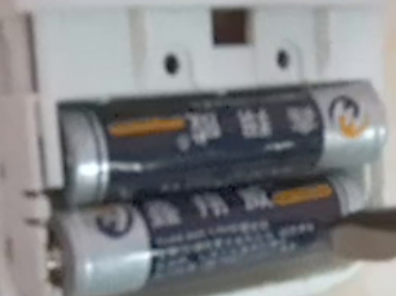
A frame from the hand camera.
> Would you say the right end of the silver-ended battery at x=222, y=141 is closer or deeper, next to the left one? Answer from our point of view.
Deeper
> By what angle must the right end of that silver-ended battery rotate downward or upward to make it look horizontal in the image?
Turn it down by 6°
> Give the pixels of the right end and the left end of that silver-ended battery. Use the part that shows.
x=386, y=124 and x=56, y=157
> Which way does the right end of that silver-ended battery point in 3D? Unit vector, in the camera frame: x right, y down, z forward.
x=0.86, y=-0.08, z=0.51
